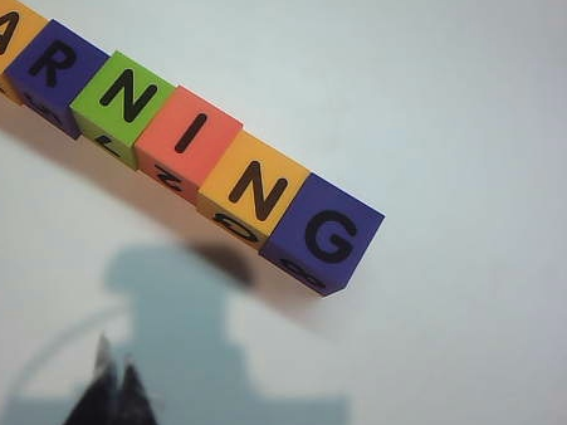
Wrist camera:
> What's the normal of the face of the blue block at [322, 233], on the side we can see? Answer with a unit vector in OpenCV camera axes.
[0.16, -0.25, -0.96]
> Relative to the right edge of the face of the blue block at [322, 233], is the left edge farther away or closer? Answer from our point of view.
closer
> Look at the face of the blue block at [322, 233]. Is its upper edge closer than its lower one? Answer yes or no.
no
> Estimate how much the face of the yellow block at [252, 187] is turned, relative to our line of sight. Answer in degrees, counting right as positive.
7
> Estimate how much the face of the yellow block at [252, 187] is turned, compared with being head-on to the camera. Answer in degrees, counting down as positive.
-16
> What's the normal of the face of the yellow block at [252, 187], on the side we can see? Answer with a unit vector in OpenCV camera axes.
[0.16, -0.24, -0.96]
